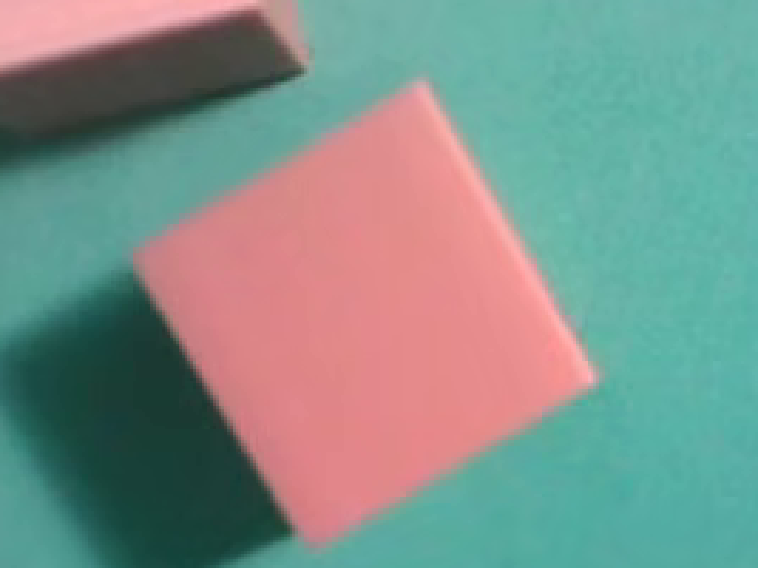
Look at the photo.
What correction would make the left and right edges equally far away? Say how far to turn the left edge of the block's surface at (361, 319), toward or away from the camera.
Turn it toward the camera by 7°
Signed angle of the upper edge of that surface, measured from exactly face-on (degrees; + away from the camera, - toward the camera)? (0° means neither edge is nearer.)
1
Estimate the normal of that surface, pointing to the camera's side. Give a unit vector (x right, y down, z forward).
(-0.12, -0.04, -0.99)
